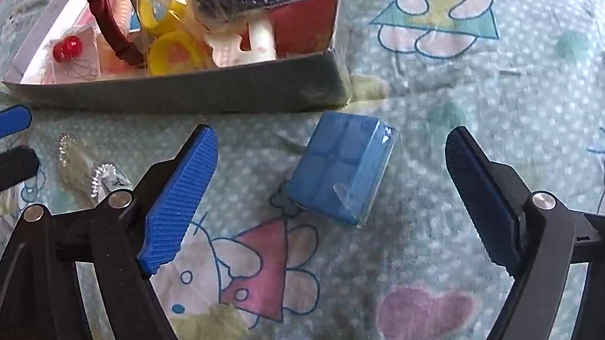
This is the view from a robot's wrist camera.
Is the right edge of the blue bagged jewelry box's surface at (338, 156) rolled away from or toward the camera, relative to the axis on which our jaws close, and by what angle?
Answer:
toward by 26 deg
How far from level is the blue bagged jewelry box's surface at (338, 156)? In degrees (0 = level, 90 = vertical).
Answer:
14 deg
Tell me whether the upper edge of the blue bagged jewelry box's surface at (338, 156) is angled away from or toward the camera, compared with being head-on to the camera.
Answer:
away
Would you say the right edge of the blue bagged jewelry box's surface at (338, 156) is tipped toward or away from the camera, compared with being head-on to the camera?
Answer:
toward
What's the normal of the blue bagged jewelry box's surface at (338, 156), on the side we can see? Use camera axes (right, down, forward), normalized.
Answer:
x=-0.50, y=-0.36, z=-0.79
